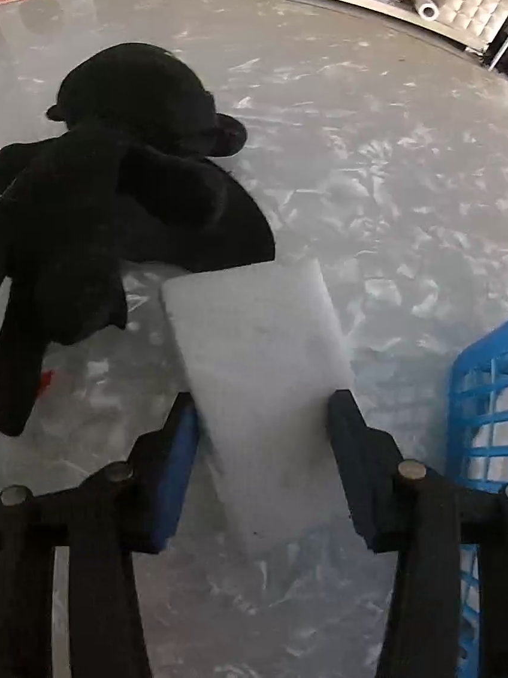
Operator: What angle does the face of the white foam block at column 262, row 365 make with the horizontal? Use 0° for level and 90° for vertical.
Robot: 3 degrees
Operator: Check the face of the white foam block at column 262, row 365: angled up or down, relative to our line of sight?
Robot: up
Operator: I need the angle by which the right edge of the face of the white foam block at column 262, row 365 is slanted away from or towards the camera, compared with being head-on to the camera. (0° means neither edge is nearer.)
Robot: away by 6 degrees
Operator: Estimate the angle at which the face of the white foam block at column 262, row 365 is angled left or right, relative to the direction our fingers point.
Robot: right by 8 degrees
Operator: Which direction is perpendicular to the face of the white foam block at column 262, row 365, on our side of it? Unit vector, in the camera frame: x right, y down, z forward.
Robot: (0.09, -0.21, -0.97)
